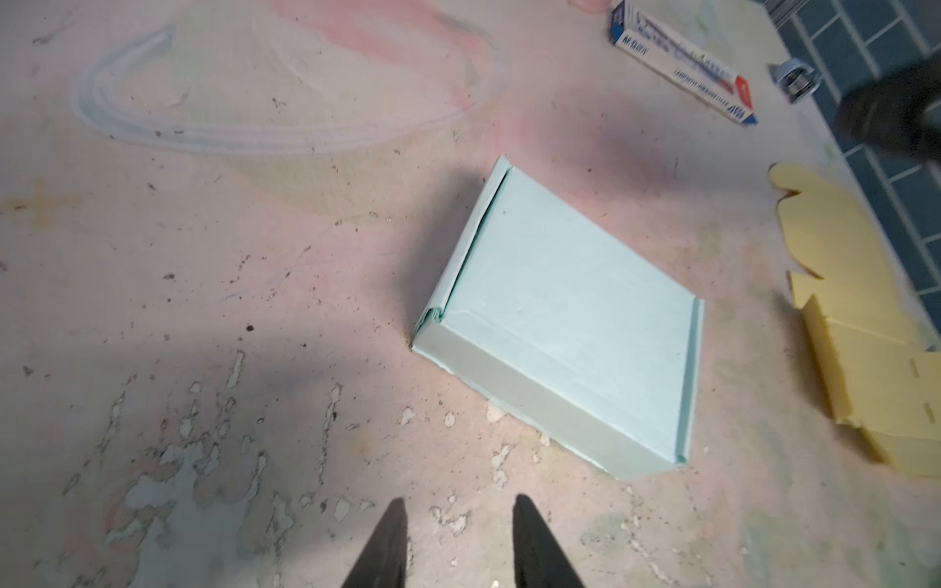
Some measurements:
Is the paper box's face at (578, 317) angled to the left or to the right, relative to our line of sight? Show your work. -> Normal (right, down, forward): [0.35, -0.35, -0.87]
Result: to the right
